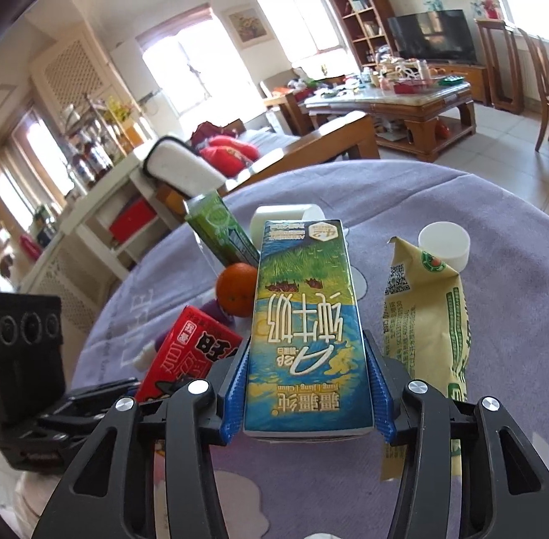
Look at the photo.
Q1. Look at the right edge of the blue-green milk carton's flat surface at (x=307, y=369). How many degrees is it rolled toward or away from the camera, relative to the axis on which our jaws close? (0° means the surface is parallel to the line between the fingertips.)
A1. 2° toward

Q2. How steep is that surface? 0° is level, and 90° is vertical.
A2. 21°

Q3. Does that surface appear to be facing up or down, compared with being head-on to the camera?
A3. up

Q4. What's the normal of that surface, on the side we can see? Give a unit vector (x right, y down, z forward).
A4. [-0.11, -0.63, -0.77]

